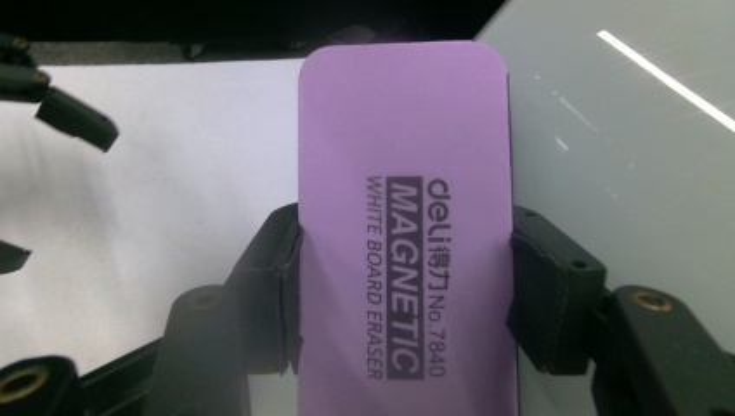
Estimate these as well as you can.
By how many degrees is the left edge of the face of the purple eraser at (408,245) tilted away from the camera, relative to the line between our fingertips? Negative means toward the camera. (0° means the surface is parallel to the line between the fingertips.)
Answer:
4
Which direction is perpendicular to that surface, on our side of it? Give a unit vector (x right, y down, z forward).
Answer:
[-0.06, -0.06, -1.00]
